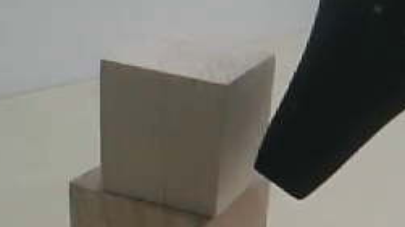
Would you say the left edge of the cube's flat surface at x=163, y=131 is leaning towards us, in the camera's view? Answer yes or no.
no
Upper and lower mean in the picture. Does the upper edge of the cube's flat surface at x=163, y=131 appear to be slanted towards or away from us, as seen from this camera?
towards us
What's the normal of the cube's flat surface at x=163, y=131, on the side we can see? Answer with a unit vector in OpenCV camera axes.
x=-0.45, y=0.29, z=-0.85
